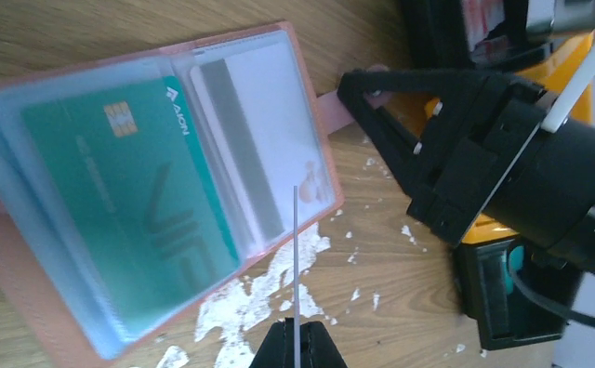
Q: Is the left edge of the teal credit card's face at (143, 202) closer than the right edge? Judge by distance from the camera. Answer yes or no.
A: yes
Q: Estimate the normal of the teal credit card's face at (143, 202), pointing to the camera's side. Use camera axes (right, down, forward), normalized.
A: x=0.66, y=0.00, z=-0.75
